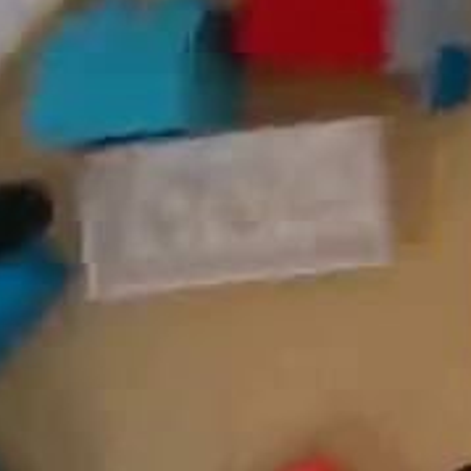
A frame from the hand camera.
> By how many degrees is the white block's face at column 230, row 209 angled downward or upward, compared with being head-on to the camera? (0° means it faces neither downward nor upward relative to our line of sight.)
4° down
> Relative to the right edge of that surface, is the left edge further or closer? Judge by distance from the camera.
further
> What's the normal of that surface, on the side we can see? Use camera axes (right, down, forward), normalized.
x=-0.37, y=0.08, z=-0.93
